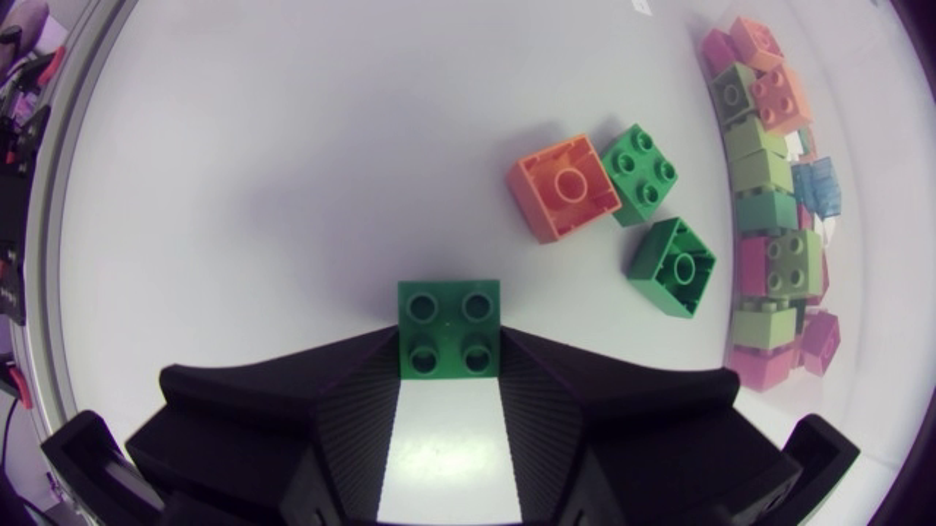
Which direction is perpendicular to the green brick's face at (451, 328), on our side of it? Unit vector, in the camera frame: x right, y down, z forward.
x=0.02, y=-0.05, z=-1.00
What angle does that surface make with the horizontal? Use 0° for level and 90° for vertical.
6°
